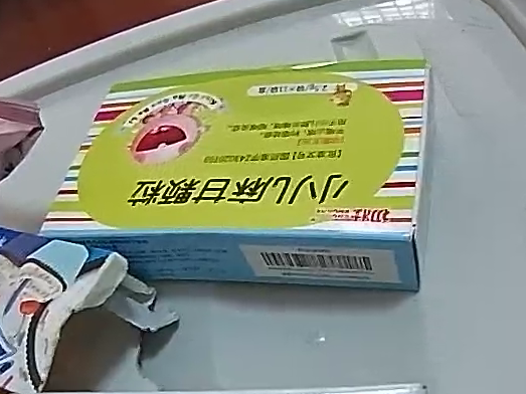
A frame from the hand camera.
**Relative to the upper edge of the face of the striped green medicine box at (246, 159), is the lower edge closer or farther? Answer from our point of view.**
Closer.

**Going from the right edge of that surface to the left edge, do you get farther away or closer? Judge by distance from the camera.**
Farther away.

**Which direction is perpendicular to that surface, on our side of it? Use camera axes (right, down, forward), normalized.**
(-0.27, -0.62, -0.74)

